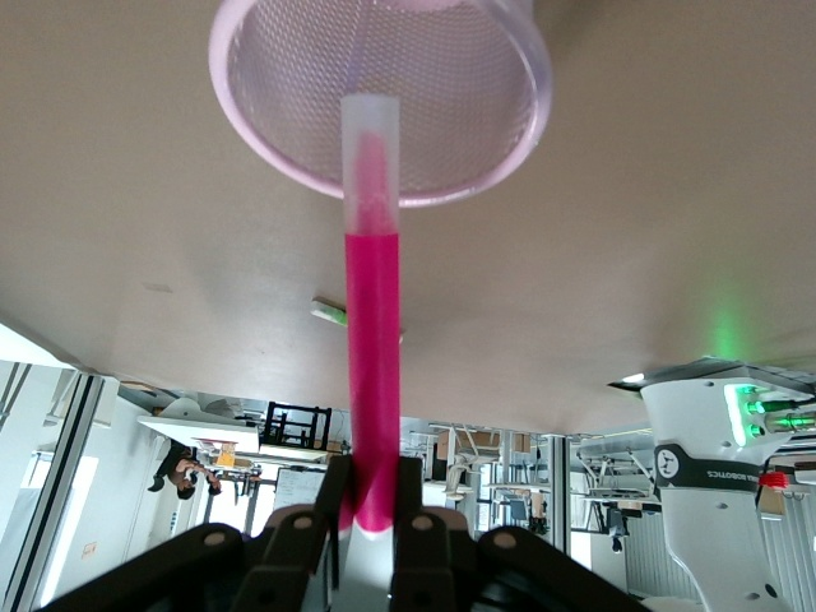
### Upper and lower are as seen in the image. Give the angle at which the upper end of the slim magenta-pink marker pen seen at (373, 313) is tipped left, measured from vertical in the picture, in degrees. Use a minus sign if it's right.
1

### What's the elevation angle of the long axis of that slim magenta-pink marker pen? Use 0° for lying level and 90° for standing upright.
55 deg.

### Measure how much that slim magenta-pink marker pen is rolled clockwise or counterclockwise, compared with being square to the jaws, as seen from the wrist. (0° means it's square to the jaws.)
0 deg.

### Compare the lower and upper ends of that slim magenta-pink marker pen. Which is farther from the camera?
The lower end.

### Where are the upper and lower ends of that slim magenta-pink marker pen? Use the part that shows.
(368, 94) and (378, 534)

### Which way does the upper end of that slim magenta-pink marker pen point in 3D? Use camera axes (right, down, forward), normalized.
[0.00, -0.97, -0.23]

